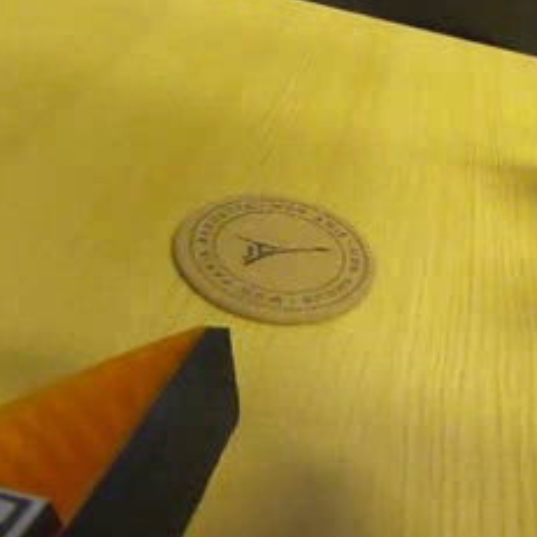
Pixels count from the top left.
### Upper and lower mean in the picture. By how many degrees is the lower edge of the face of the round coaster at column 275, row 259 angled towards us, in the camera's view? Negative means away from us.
45

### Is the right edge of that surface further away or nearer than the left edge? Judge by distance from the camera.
Further away

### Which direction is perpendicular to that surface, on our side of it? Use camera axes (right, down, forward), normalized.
[0.12, -0.70, -0.71]

